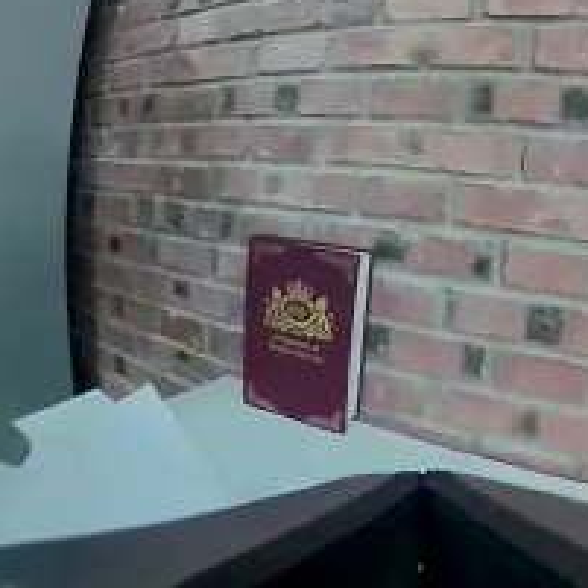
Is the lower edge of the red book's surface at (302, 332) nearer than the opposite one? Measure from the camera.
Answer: No.
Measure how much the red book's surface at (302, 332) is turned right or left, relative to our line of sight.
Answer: 34 degrees left.
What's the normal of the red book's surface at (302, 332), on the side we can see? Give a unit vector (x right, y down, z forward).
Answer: [-0.56, 0.14, -0.81]
